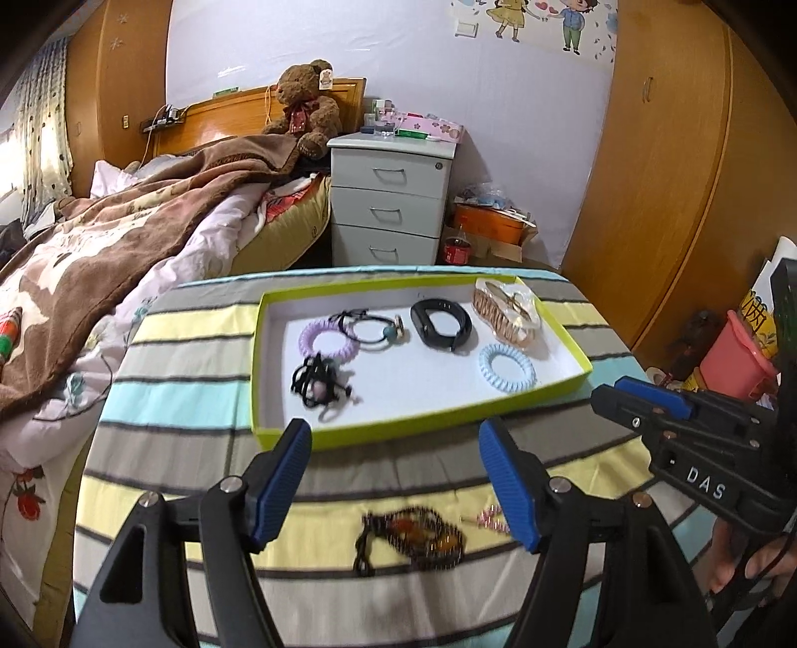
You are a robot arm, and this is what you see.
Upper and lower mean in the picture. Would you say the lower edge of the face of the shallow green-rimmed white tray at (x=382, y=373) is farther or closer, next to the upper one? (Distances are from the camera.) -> closer
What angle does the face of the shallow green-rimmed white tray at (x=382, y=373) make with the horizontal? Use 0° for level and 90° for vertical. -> 1°
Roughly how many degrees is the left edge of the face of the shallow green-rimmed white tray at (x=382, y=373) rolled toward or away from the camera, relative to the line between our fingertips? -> toward by 5°
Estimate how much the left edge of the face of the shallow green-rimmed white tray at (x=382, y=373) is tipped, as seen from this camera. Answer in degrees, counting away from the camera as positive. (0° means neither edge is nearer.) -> -5
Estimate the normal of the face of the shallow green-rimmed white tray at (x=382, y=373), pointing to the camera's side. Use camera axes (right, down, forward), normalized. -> (0.11, -0.75, -0.65)
